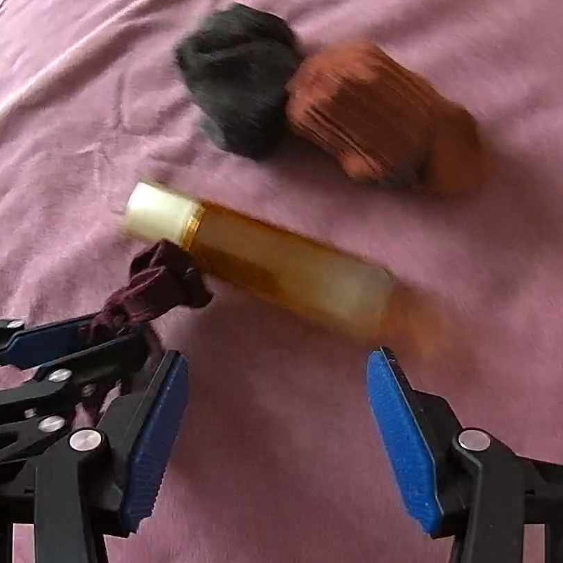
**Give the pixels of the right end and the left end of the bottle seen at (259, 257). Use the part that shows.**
(389, 315) and (129, 198)

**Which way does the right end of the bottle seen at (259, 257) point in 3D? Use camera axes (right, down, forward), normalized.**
(0.86, 0.40, -0.32)

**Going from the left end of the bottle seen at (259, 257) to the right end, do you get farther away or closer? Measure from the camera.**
closer

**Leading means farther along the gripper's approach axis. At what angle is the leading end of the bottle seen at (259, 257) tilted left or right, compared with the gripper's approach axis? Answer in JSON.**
{"direction": "left", "degrees": 63}

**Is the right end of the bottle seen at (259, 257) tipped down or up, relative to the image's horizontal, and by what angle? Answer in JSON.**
{"direction": "down", "degrees": 24}

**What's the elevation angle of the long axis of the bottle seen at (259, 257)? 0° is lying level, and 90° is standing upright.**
0°

